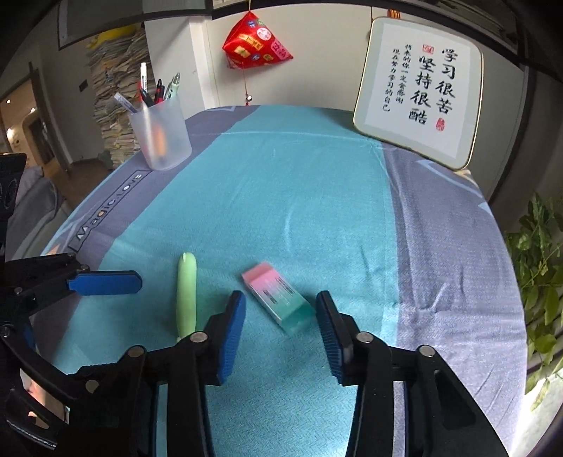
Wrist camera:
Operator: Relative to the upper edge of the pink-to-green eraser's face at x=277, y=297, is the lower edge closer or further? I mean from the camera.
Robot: Closer
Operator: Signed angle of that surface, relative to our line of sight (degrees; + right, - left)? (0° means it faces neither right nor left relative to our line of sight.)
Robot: -2
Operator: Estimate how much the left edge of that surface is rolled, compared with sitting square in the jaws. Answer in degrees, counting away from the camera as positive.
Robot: 1
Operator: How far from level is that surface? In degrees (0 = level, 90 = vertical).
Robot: 3°
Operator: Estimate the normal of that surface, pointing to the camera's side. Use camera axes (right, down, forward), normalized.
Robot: (-0.01, -0.67, -0.74)
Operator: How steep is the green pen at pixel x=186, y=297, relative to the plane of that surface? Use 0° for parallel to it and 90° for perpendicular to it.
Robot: 3°
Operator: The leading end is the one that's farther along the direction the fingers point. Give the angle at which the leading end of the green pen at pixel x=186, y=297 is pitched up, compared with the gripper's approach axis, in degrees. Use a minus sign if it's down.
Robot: 39
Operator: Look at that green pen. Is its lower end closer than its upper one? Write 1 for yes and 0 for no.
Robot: 1
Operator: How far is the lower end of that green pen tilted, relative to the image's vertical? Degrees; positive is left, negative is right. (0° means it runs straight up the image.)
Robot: 0
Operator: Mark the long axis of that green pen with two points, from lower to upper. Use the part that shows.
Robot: x=187, y=341 and x=188, y=252
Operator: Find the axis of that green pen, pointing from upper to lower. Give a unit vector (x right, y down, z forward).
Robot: (0.19, 0.76, -0.62)
